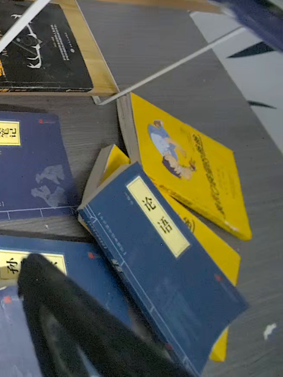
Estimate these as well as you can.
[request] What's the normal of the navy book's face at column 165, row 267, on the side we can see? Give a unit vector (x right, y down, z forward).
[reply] x=0.78, y=-0.25, z=-0.57
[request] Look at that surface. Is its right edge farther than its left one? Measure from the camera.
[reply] yes
